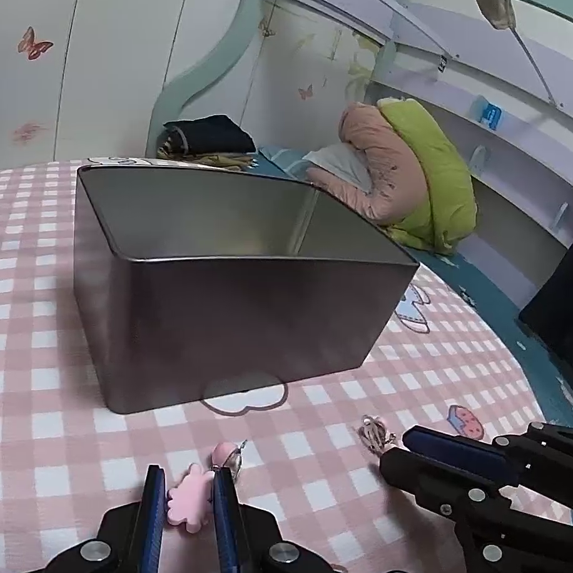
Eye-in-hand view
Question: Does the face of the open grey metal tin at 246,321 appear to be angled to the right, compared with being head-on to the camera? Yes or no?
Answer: Yes.

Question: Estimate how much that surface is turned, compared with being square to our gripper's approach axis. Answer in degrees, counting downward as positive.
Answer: 35

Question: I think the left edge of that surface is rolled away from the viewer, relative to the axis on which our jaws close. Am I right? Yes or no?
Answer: No.

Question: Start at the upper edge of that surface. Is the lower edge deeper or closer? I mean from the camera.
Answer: Deeper.

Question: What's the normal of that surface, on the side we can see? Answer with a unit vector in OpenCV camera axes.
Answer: x=0.51, y=0.57, z=-0.64

